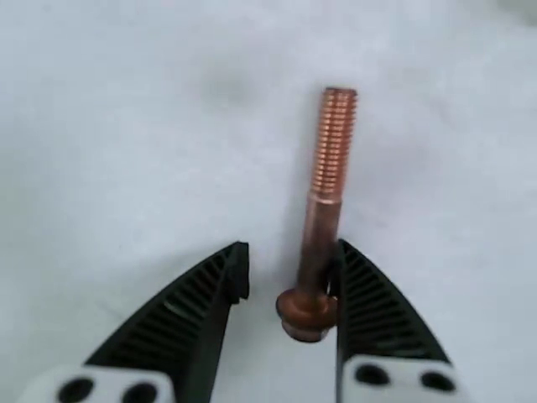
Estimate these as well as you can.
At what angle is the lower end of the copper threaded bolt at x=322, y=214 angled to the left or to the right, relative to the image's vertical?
To the left by 9°

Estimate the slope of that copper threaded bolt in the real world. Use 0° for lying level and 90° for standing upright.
4°

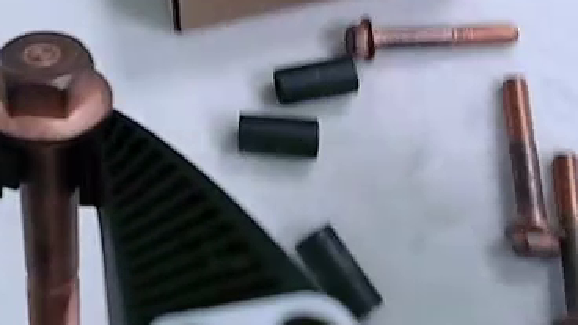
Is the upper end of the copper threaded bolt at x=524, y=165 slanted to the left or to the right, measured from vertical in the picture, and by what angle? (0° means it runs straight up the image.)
To the left by 7°

